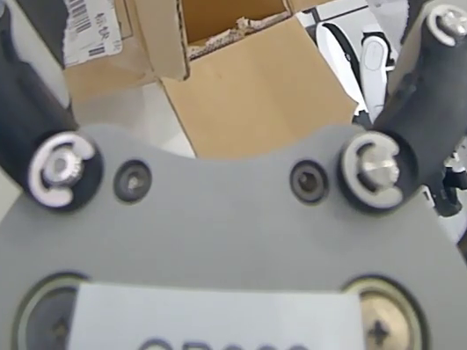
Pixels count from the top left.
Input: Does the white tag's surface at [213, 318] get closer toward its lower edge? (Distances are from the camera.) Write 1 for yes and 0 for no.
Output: 1
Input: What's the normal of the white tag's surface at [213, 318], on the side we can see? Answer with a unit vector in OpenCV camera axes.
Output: [0.01, -0.44, -0.90]
